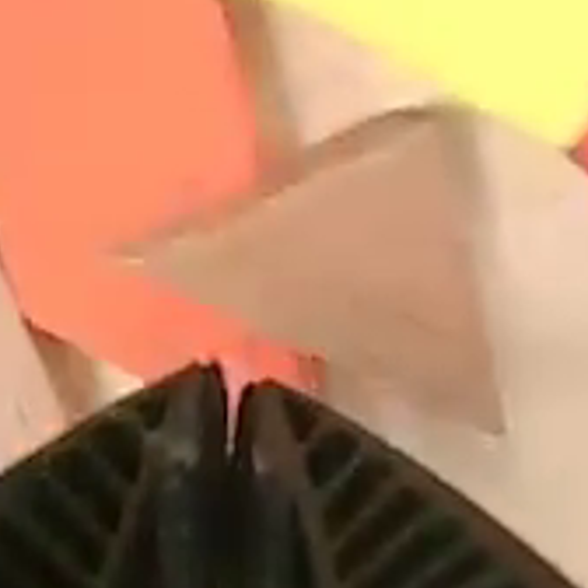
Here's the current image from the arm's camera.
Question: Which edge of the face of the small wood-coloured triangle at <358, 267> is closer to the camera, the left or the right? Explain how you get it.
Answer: Normal (right, down, forward): [0.11, 0.37, -0.92]
Result: left

